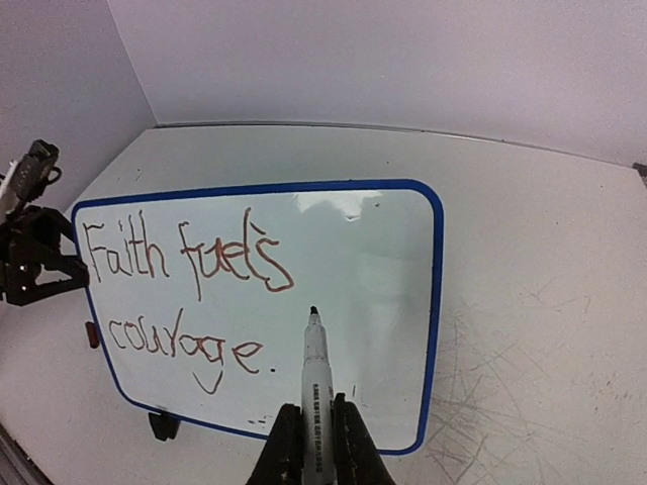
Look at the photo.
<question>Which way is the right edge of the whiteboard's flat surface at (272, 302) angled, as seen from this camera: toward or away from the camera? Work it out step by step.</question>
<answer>Normal (right, down, forward): x=-0.18, y=0.29, z=-0.94
Result: toward the camera</answer>
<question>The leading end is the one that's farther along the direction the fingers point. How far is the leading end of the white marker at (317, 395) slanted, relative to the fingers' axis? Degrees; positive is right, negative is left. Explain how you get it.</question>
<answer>Ends: upper (316, 306); lower (317, 484)
Axis, lower to upper (right, down, forward): x=-0.02, y=-0.37, z=0.93
Fingers: x=-0.02, y=-0.44, z=0.90
Result: 0</answer>
